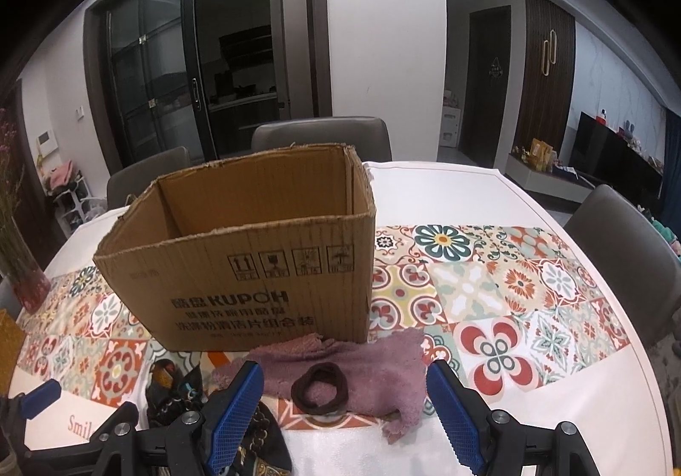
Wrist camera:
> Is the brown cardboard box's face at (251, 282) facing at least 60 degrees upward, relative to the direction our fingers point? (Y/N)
N
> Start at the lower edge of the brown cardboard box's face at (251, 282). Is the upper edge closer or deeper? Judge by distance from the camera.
closer
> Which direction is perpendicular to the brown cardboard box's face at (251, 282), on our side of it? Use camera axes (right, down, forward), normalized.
[0.06, 0.61, -0.79]
